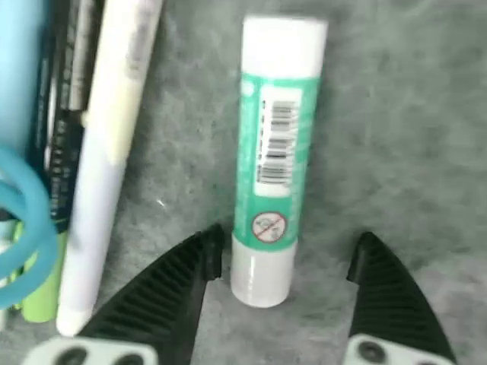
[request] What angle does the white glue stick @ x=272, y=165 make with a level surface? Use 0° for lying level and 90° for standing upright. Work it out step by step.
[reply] Ends: upper x=288, y=16; lower x=257, y=307
Axis, lower to upper (right, down, forward): [0.07, -0.92, -0.40]
Up: [-0.02, 0.40, -0.92]
Result: 0°
